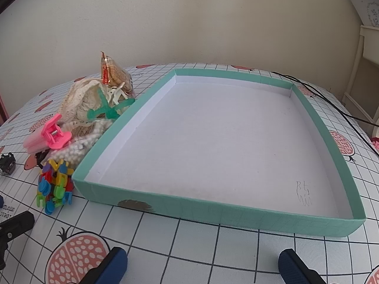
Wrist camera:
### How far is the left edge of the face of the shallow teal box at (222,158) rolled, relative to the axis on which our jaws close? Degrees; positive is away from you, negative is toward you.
0

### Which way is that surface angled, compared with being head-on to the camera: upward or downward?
upward

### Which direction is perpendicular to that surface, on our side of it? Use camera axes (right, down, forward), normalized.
x=-0.05, y=-0.80, z=-0.60

